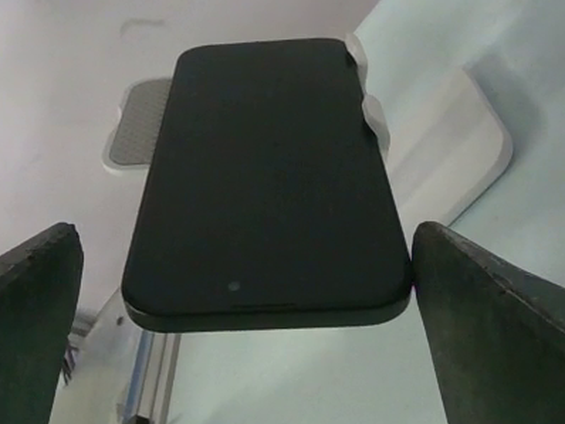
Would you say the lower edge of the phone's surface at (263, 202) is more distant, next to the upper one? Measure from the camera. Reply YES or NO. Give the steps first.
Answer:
Normal (right, down, forward): x=-0.05, y=-0.77, z=-0.64
Result: NO
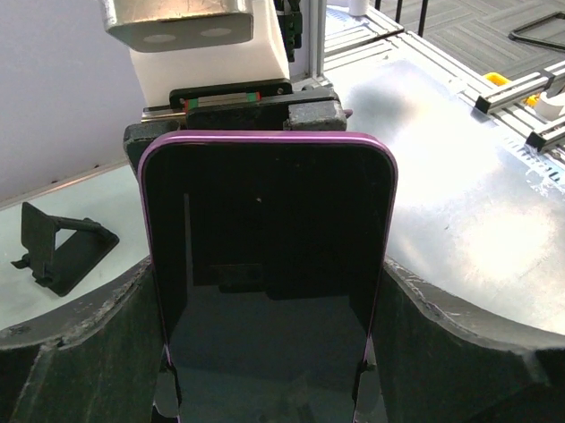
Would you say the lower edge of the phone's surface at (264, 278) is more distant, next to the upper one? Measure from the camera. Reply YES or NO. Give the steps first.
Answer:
Normal (right, down, forward): x=0.04, y=0.45, z=-0.89
Result: YES
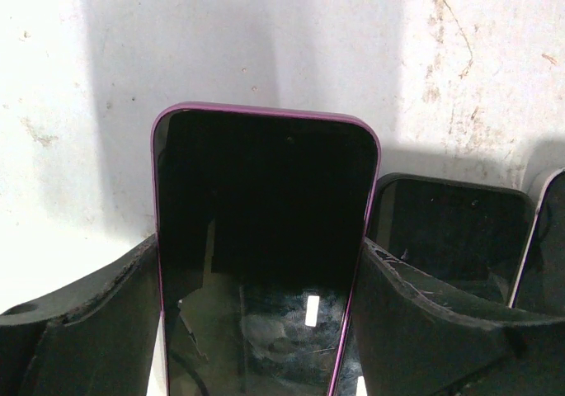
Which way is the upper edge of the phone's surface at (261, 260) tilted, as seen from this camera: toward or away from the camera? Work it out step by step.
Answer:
Normal (right, down, forward): x=0.04, y=0.30, z=-0.95
Result: toward
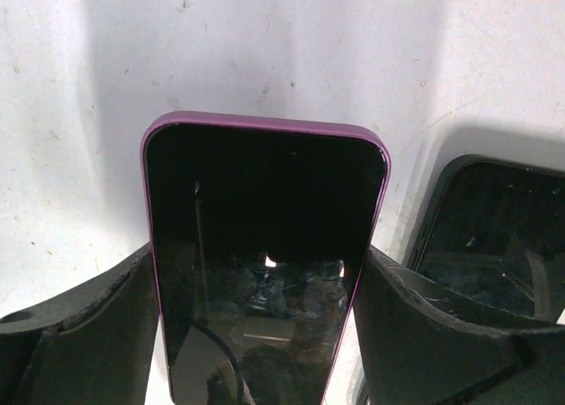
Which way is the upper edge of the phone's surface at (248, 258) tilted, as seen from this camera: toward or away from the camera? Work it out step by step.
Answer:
Normal (right, down, forward): x=0.03, y=0.53, z=-0.84
Result: toward
